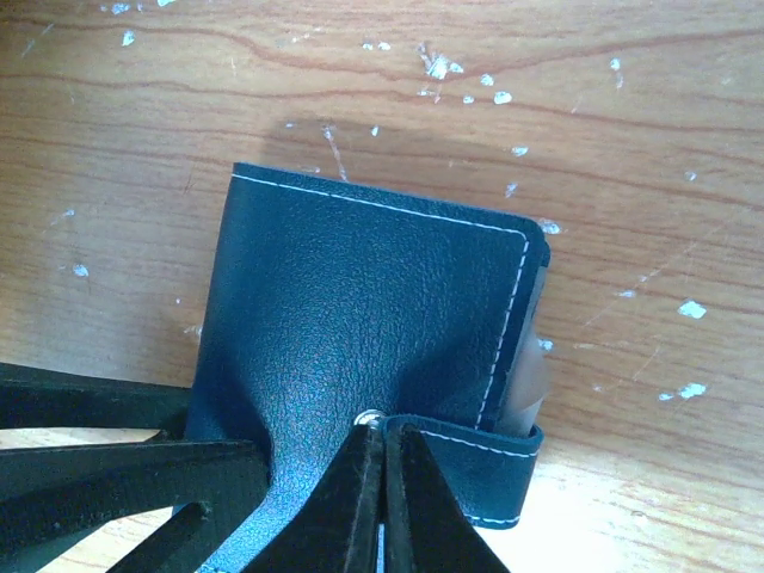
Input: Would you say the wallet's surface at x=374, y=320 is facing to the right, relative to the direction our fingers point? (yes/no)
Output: No.
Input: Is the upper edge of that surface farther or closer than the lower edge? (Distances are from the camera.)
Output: Closer.
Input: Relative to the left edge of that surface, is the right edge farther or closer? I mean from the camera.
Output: Closer.
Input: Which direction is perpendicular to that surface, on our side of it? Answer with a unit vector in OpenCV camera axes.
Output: [-0.26, 0.09, -0.96]
